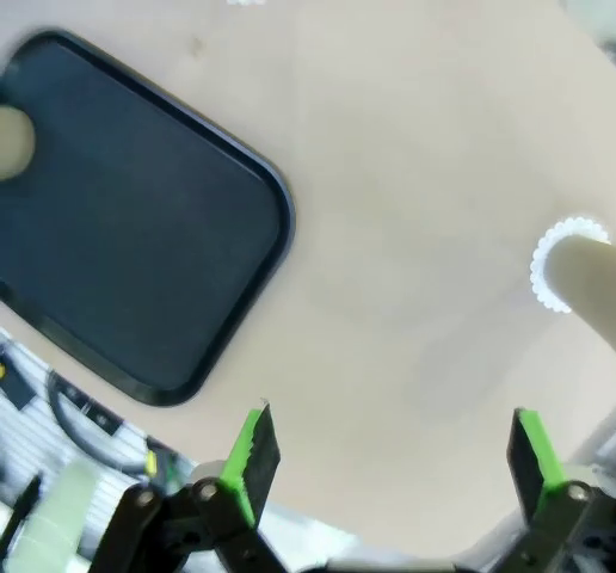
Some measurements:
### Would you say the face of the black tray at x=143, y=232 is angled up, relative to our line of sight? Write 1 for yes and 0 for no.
0

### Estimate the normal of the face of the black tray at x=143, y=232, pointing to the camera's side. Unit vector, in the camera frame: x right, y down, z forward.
(-0.03, 0.34, -0.94)

